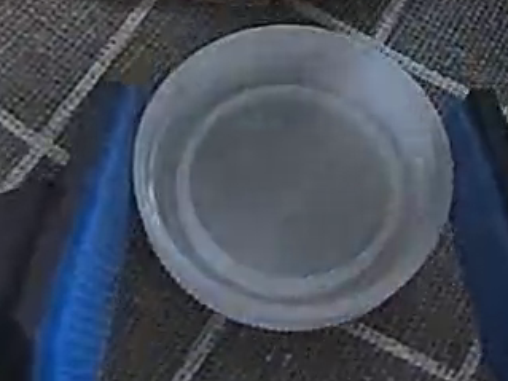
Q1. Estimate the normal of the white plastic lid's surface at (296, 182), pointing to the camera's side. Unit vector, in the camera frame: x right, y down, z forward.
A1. (0.08, -0.24, -0.97)

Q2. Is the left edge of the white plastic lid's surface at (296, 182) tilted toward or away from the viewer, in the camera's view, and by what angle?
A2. 7 degrees toward

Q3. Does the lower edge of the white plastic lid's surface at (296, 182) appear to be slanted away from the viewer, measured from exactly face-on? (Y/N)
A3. N

